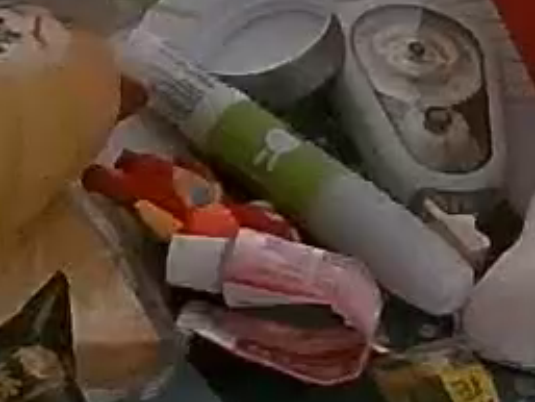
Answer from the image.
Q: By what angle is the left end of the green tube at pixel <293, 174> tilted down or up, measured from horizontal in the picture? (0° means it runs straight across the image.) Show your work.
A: Ends: left <119, 46>; right <467, 300>
Result: Up by 36 deg
